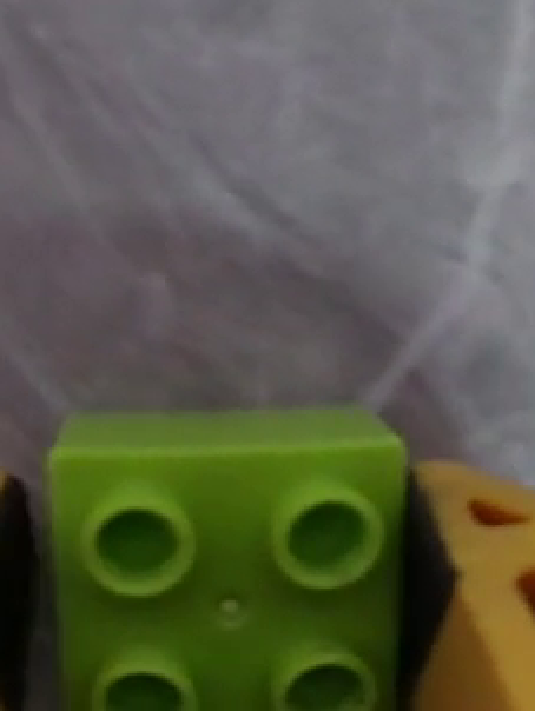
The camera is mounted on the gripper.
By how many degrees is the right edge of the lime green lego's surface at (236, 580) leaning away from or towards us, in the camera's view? 1 degree away.
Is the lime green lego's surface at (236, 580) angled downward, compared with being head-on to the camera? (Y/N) Y
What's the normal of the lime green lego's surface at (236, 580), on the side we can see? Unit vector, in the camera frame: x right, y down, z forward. [0.04, 0.16, -0.99]
